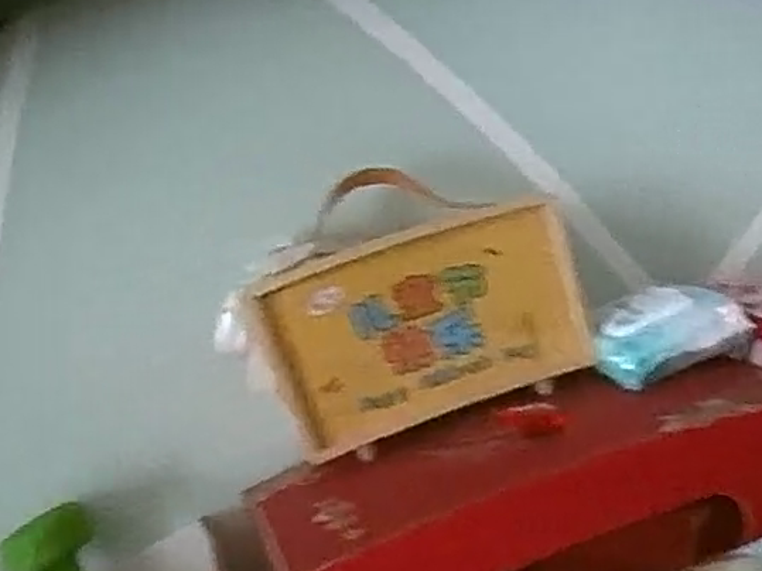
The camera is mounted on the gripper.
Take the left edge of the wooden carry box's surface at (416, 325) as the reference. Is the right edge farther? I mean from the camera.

Yes.

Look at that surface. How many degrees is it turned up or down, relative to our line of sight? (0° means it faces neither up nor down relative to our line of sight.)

3° down.

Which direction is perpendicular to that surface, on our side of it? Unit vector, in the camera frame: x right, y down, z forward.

[0.19, 0.00, -0.98]

